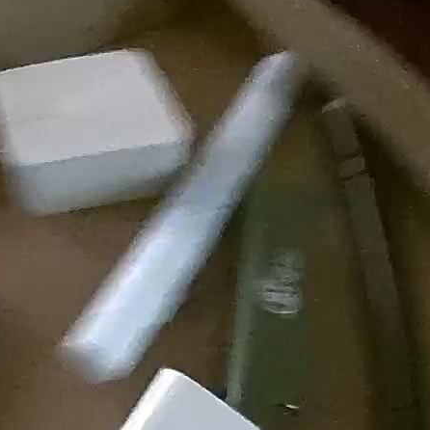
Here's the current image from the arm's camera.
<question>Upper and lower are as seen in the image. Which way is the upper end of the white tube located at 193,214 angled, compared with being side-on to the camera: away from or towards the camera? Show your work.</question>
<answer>Ends: upper 292,53; lower 85,376
Axis, lower to upper (right, down, forward): (0.42, -0.65, 0.63)
Result: away</answer>
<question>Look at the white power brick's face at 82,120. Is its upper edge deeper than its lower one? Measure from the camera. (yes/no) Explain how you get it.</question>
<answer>Normal (right, down, forward): (0.19, -0.60, -0.78)
Result: yes</answer>
